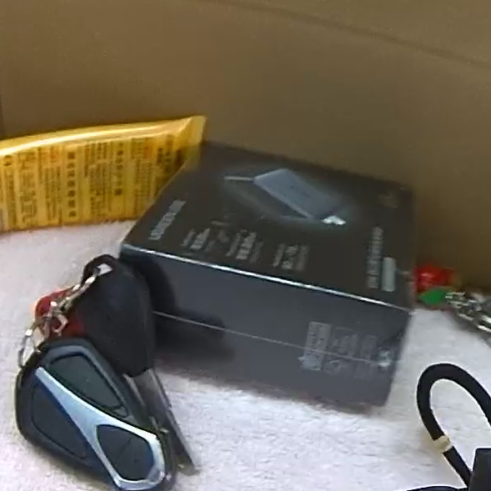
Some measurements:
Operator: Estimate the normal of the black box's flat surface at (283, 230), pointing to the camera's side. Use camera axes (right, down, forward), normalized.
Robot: [0.12, -0.84, -0.52]
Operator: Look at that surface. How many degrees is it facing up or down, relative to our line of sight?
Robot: 60 degrees up
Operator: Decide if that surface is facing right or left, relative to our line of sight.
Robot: Right
